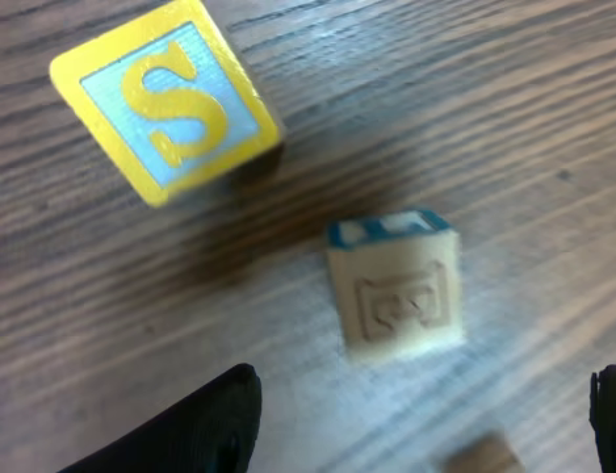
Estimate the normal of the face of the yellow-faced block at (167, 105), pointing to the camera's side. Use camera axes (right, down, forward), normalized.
[0.00, 0.24, -0.97]
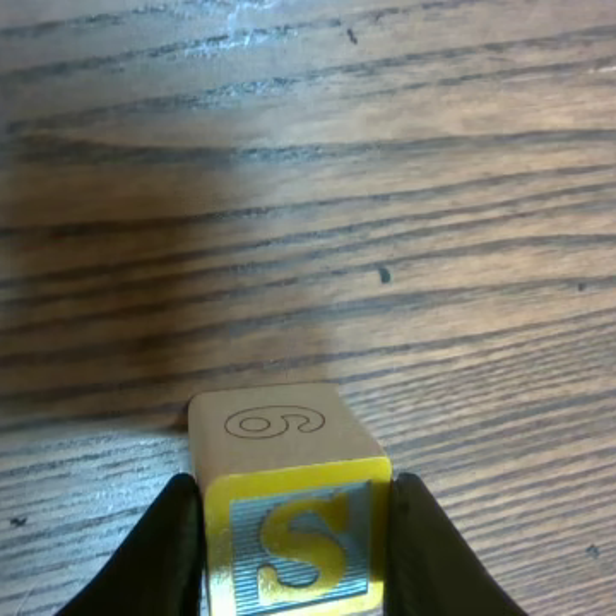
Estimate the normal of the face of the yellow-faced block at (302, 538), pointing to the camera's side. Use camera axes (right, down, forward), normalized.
[0.19, 0.17, -0.97]
